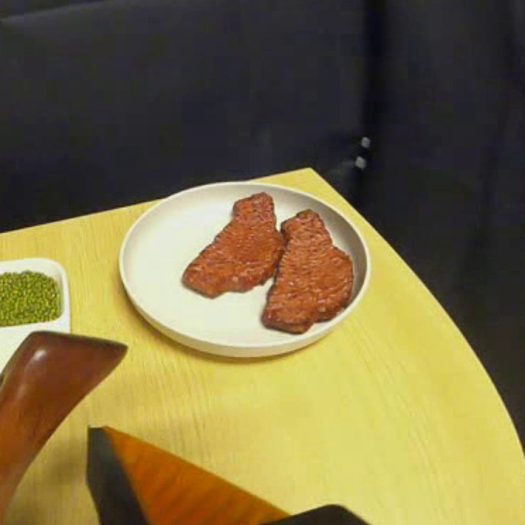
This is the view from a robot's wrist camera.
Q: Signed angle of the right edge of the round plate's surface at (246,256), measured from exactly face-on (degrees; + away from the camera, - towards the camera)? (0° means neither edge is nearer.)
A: -5
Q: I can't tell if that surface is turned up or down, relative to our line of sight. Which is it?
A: up
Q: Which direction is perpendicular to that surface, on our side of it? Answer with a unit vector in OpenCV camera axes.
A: [-0.03, -0.67, -0.74]
